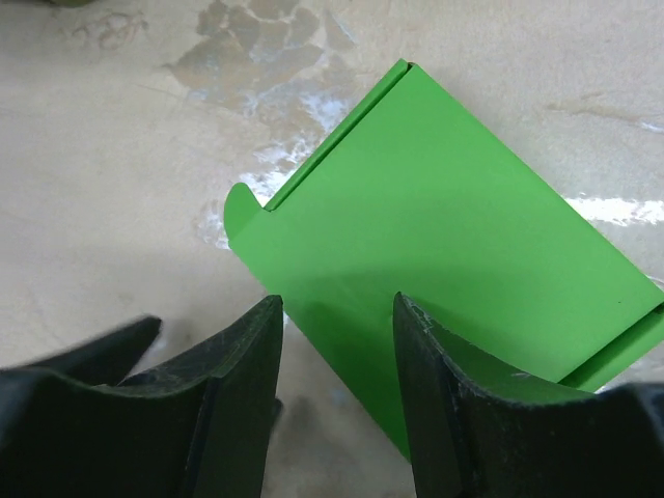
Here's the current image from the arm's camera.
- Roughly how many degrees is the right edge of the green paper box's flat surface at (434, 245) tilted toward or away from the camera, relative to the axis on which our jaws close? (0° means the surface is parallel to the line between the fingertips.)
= toward by 18 degrees
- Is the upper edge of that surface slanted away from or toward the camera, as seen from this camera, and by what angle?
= away by 2 degrees
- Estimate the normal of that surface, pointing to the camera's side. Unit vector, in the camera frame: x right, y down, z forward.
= (-0.33, -0.03, -0.94)
